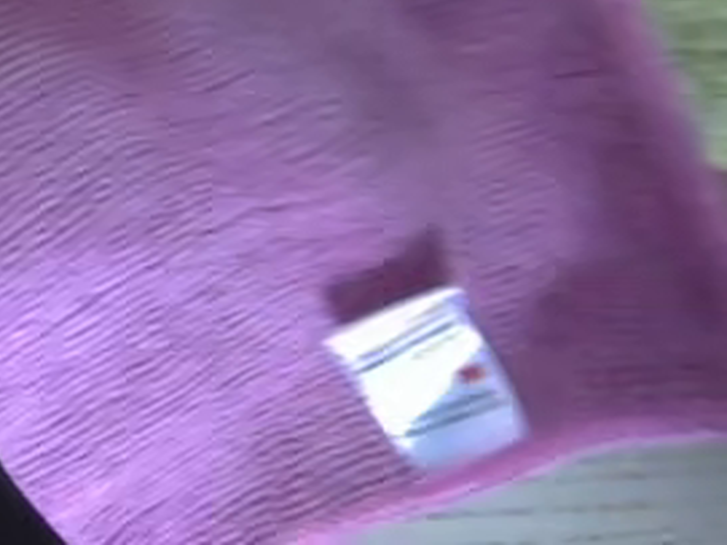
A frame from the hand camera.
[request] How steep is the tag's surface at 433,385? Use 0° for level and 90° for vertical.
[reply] 1°
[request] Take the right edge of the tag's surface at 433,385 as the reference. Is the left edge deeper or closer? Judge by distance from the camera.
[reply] closer
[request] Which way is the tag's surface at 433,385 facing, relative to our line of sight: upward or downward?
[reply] down
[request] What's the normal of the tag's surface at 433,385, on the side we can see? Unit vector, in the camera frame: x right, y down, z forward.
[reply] [0.63, 0.39, -0.67]
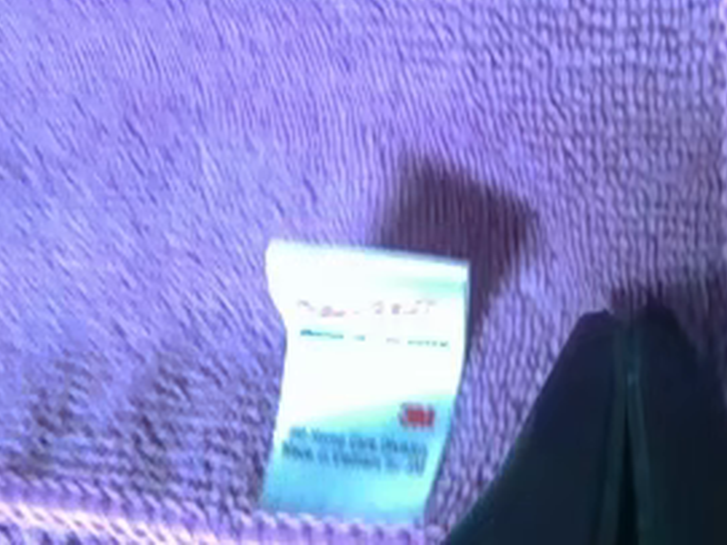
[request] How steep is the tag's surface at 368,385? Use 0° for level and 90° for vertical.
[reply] 2°
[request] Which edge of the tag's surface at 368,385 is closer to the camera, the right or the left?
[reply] right
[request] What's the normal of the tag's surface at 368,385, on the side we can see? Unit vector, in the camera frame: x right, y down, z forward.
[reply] [-0.46, -0.02, -0.89]
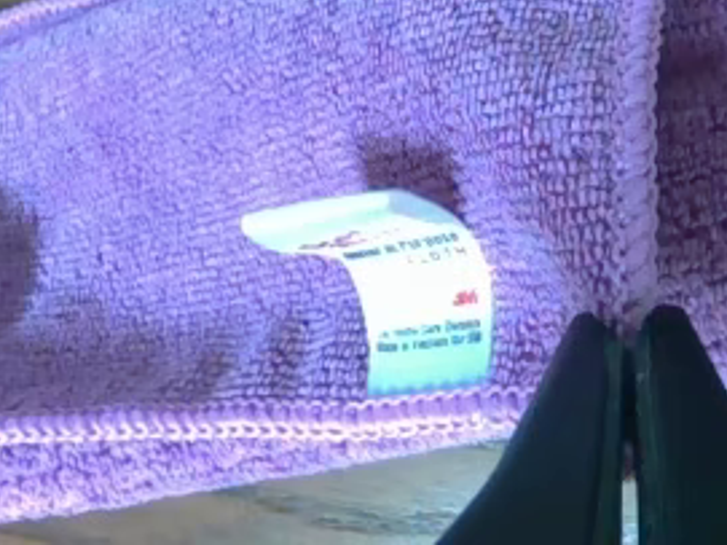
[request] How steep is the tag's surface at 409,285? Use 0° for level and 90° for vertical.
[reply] 18°
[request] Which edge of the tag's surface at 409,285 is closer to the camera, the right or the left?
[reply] right
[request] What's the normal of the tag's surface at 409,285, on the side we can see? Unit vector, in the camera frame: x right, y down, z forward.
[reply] [-0.62, 0.29, -0.73]
